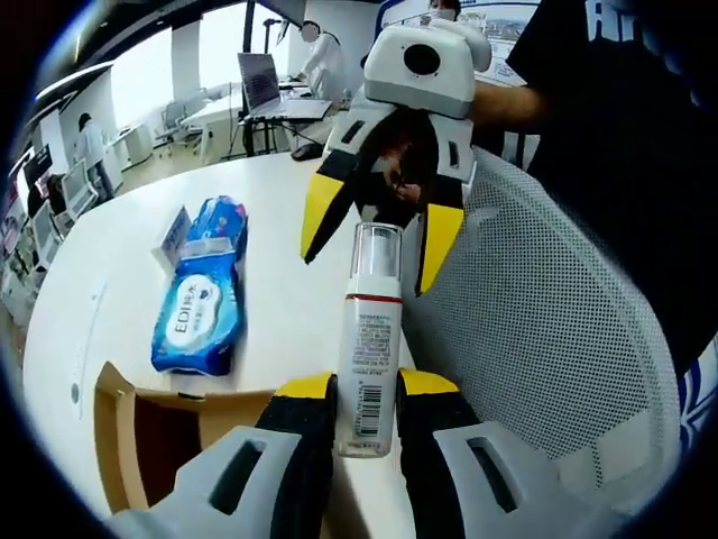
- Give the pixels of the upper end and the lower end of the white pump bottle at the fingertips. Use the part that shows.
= <379, 223> and <359, 458>
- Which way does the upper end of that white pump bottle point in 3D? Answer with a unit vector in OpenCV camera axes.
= x=0.10, y=-0.93, z=0.35
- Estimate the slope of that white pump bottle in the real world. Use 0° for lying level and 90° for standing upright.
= 21°
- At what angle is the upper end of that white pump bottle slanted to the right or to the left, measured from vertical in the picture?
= Right by 5°
